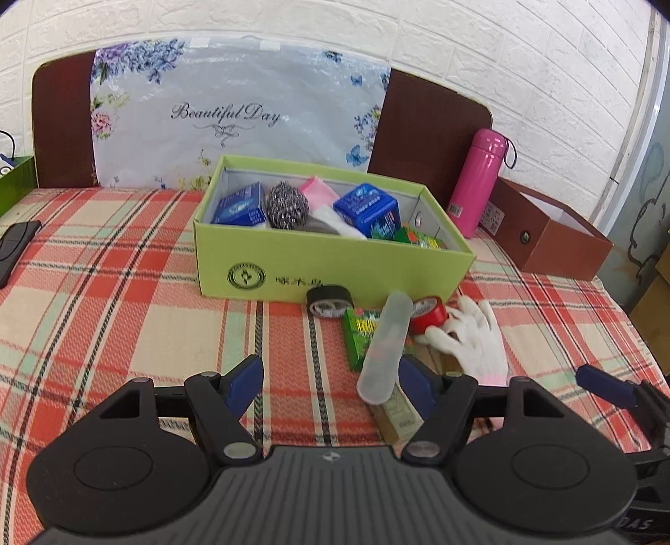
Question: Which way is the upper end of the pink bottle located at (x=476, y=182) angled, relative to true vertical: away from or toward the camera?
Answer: Away.

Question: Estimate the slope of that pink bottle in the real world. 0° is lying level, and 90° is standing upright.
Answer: 76 degrees.

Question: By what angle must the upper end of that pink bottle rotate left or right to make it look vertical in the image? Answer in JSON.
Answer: {"turn": "left", "degrees": 19}

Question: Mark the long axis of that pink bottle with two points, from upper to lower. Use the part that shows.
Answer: (x=493, y=130) and (x=456, y=233)

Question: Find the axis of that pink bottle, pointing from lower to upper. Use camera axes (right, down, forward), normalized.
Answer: [0.27, -0.88, -0.40]

